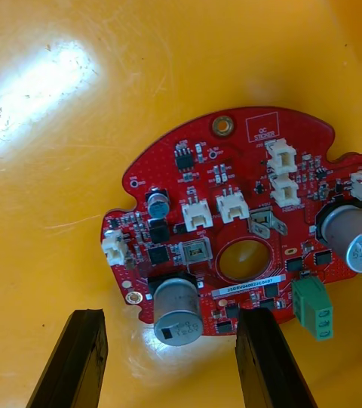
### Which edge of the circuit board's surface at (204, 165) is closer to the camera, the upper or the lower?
The upper edge.

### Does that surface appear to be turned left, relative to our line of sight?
No.

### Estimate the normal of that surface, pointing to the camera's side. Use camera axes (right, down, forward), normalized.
x=0.10, y=0.48, z=-0.87

